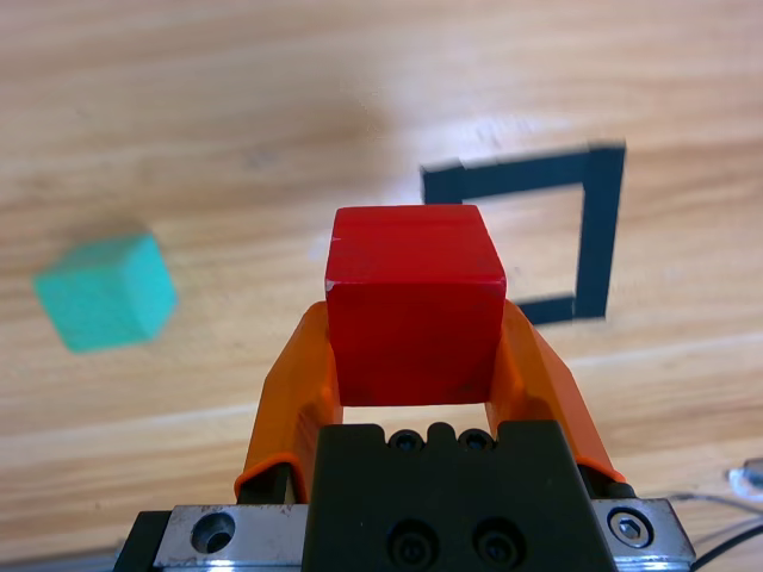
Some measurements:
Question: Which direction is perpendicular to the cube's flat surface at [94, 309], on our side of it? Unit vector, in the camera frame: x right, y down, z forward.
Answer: x=0.06, y=0.44, z=-0.90

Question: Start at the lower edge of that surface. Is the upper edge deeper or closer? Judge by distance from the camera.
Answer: closer

